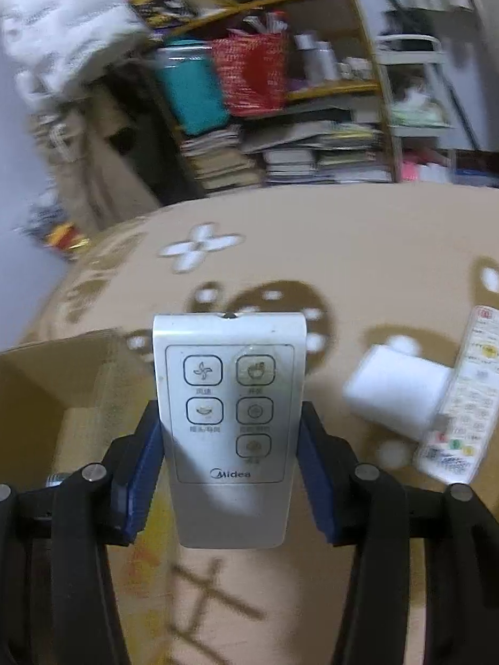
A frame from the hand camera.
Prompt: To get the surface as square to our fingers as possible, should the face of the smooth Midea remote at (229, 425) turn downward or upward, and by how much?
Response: Turn it downward by 6 deg

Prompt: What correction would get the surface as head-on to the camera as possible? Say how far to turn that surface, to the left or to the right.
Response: Turn it to the left by 1 deg

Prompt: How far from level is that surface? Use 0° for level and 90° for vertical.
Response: 51 deg

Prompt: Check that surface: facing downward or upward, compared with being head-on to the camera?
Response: Downward

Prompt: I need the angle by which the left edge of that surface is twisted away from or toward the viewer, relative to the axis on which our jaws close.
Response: 0 deg

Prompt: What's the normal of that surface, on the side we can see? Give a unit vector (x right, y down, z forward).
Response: [0.07, 0.17, -0.98]

